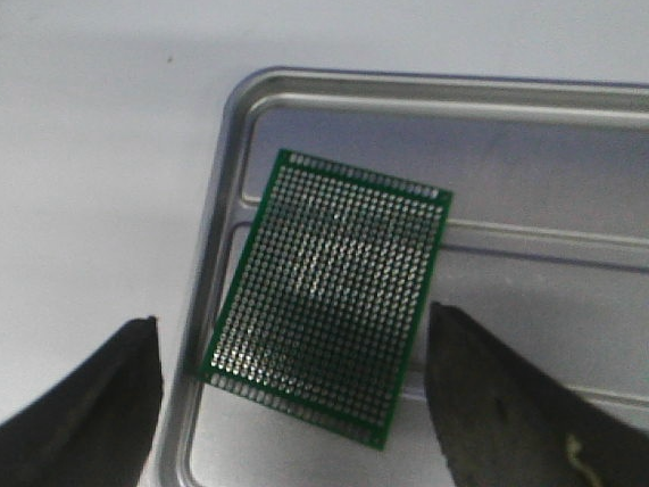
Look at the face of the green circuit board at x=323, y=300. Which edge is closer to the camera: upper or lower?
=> Lower
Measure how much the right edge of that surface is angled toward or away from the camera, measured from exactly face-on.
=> 5 degrees toward
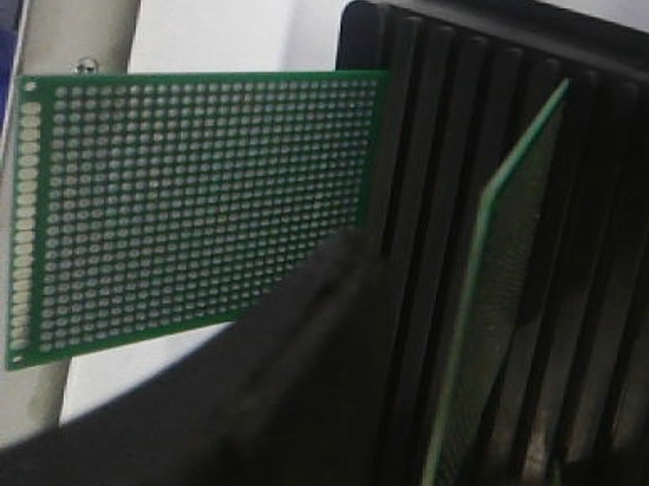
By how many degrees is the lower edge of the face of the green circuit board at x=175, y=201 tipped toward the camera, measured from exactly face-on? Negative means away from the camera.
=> -24
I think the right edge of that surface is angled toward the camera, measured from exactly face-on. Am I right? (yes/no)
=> No
